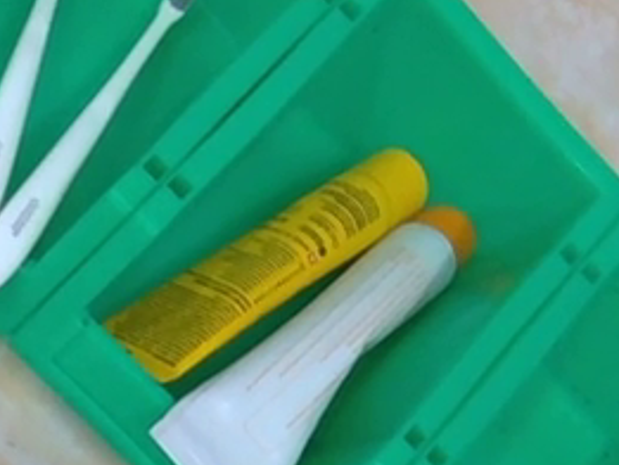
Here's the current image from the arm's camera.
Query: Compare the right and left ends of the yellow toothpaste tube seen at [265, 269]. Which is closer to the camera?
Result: the left end
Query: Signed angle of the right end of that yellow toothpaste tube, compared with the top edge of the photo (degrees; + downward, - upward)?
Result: -33
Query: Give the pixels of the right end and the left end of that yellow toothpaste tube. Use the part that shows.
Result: [422, 167] and [126, 359]
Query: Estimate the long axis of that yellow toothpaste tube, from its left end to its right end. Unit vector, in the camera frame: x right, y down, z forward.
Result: x=0.67, y=-0.42, z=0.61
